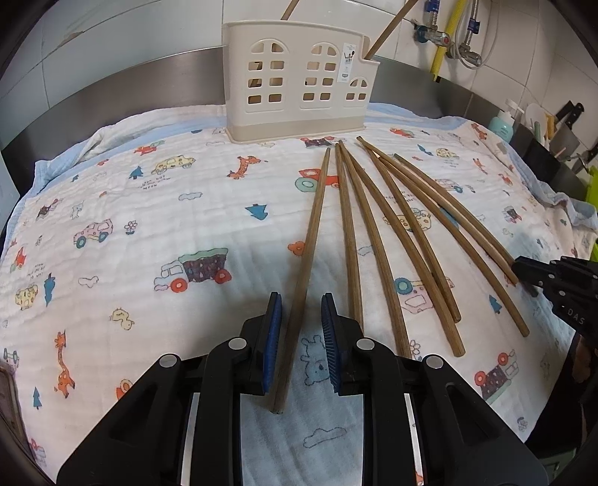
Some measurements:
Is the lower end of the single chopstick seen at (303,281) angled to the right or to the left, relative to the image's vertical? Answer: to the left
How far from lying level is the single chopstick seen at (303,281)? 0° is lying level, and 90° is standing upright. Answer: 1 degree
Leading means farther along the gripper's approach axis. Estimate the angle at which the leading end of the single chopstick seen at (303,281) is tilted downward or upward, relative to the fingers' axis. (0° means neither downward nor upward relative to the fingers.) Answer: upward by 36 degrees
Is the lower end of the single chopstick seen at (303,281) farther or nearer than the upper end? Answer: nearer
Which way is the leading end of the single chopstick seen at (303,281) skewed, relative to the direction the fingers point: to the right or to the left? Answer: to the right
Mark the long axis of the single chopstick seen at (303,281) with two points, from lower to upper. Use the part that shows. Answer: (276,413) and (327,147)
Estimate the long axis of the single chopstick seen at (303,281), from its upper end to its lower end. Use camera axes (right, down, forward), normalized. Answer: x=-0.18, y=0.77, z=-0.61
